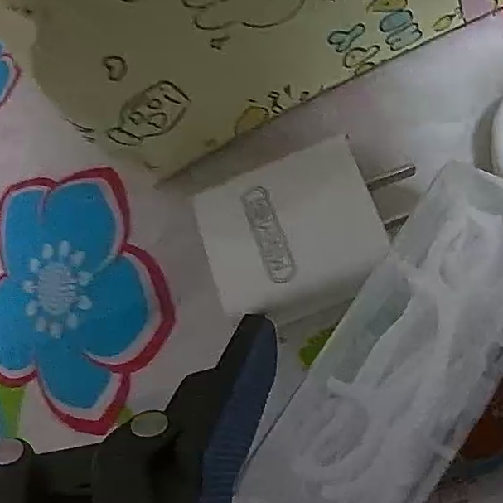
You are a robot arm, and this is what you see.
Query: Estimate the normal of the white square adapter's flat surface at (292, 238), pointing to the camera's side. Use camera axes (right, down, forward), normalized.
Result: x=-0.28, y=-0.27, z=-0.92
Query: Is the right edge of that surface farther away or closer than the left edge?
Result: closer
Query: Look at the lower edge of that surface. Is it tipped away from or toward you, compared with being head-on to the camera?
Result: toward
